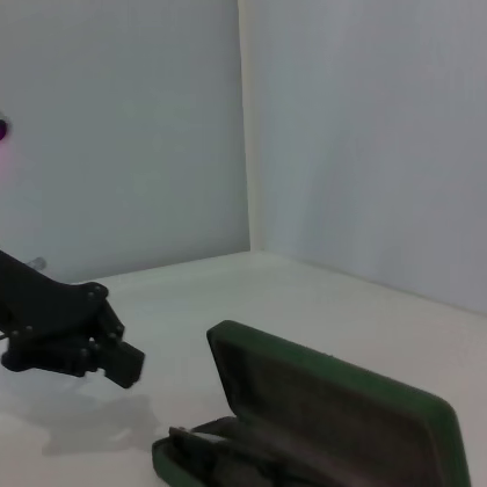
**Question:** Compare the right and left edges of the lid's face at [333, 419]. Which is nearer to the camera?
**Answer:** The right edge.

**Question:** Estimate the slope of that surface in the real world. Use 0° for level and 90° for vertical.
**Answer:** 76 degrees.

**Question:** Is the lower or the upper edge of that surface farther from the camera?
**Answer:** The lower edge.

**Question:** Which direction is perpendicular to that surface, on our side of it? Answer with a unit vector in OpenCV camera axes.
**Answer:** (-0.72, 0.41, -0.56)

